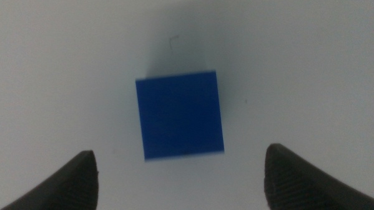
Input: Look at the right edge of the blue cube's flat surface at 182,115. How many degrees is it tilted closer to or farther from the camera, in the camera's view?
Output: closer by 1 degree
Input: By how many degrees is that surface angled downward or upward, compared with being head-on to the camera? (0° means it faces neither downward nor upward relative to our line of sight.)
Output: down by 5 degrees
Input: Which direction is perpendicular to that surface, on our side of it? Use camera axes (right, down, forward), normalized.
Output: [0.01, 0.05, -1.00]
